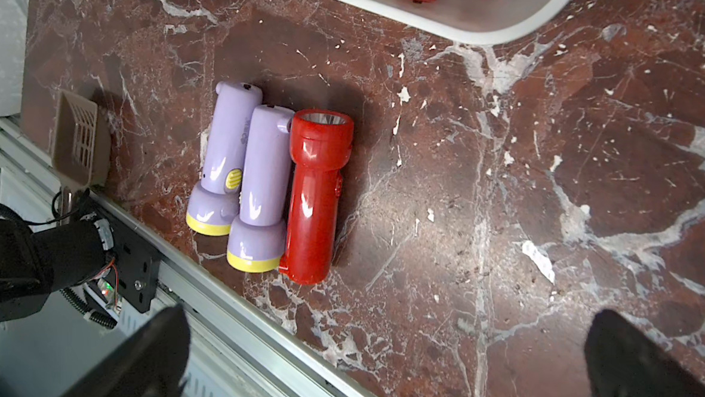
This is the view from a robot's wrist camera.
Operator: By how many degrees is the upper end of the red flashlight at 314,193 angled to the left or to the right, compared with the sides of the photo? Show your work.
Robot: Ends: upper 322,110; lower 306,284
Result: 5 degrees right
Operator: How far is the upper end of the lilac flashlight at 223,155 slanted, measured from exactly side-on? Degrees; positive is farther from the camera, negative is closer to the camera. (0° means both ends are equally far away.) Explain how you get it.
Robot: Ends: upper 238,81; lower 208,235
Axis, lower to upper (right, down, forward): [0.22, -0.92, -0.33]
Result: -18
